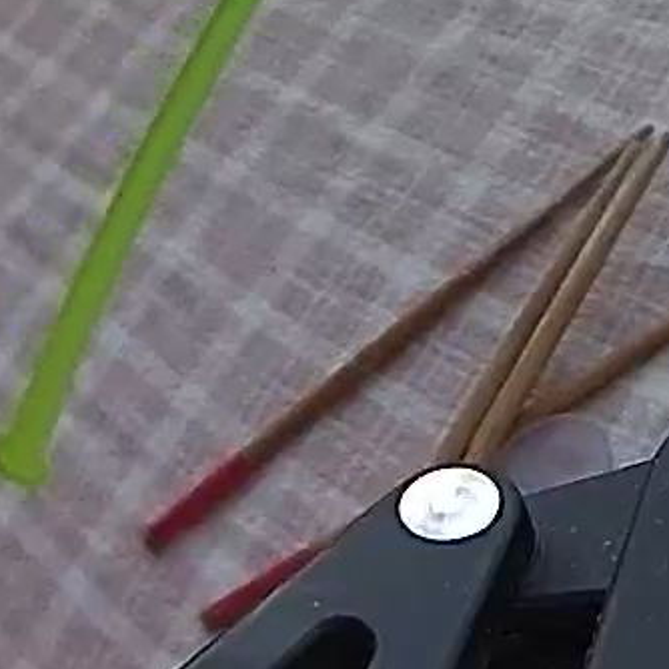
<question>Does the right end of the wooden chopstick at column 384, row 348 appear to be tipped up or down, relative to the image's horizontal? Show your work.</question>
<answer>Ends: right column 632, row 147; left column 143, row 543
Result: up</answer>
